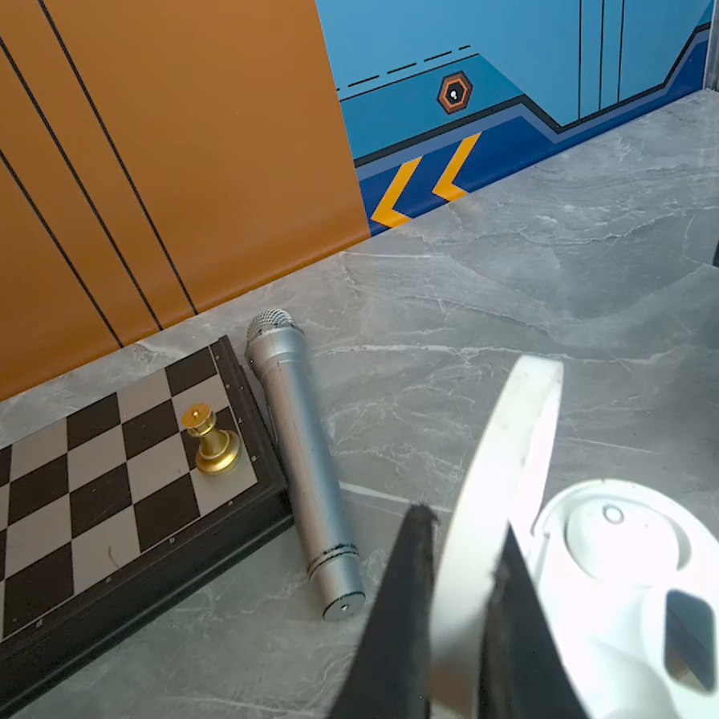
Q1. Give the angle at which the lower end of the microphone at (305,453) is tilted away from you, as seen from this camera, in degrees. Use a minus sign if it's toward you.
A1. -37

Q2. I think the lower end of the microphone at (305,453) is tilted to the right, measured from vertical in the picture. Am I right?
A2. Yes.

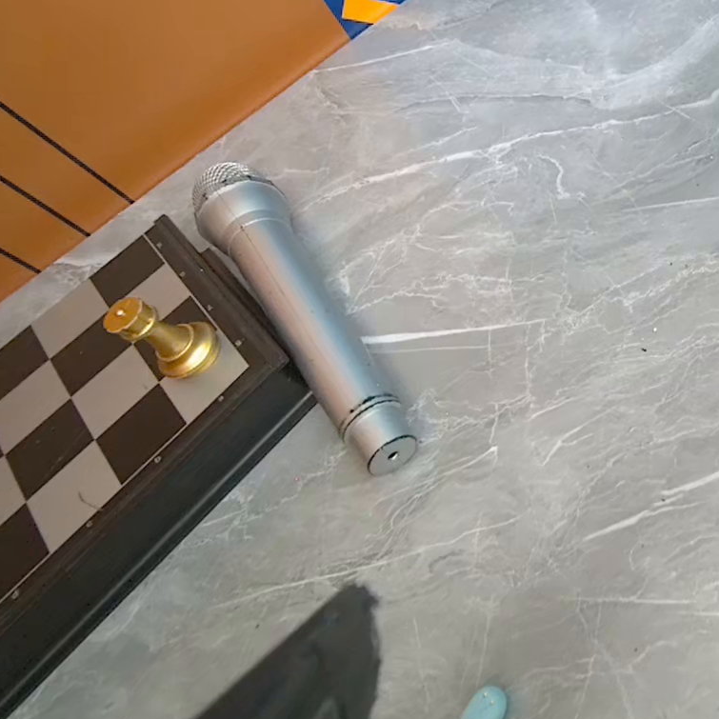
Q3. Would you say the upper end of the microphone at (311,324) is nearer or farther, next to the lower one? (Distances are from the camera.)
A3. Farther.

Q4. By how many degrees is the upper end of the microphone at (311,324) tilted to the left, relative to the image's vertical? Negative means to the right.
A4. 31

